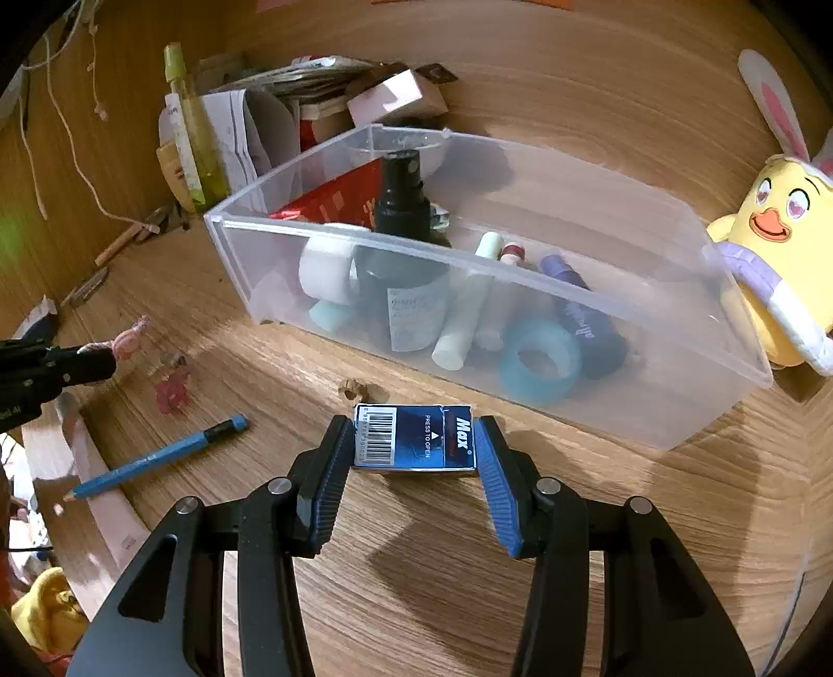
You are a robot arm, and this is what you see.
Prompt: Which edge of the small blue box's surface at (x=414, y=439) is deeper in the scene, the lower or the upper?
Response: the upper edge

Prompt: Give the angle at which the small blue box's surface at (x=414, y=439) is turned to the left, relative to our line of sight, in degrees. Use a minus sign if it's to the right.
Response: 0

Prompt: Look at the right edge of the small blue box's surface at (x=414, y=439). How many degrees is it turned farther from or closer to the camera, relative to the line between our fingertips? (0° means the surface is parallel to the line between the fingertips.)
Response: closer to the camera by 1 degree

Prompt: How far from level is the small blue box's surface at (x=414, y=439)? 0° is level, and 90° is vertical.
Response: 5 degrees

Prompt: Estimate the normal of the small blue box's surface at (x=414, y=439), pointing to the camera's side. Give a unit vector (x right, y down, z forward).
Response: [0.01, -0.58, -0.81]

